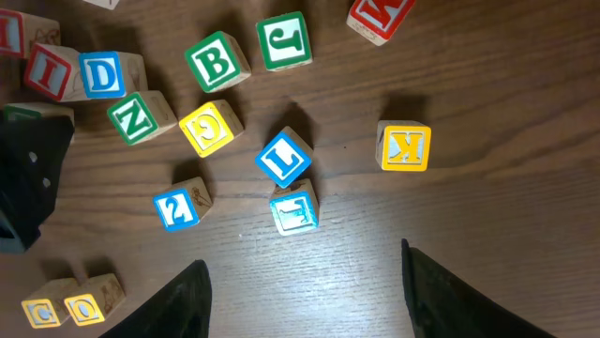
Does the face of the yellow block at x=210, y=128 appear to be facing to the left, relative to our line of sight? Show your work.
Normal (right, down, forward): [-0.09, 0.28, -0.96]
Result: yes
